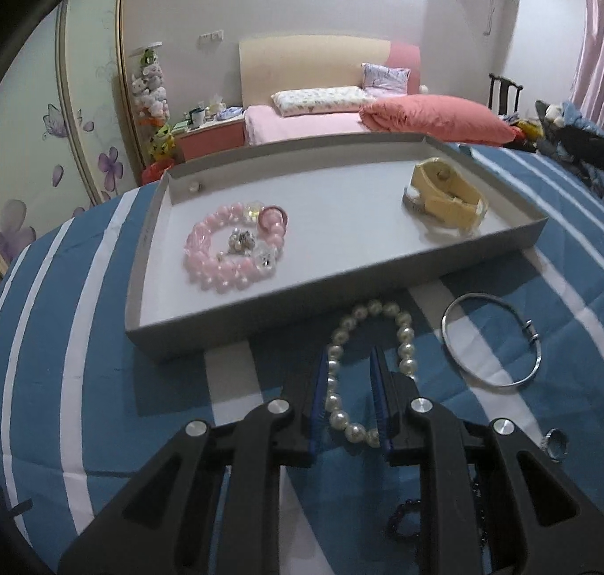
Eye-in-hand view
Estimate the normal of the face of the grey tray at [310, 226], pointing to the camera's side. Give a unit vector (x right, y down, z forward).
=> [-0.07, -0.64, -0.76]
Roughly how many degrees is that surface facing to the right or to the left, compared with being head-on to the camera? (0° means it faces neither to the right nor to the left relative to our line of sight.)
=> 3 deg to the left
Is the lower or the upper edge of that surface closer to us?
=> the lower edge
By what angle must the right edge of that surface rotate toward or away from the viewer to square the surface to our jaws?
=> turn it 3 deg toward the viewer
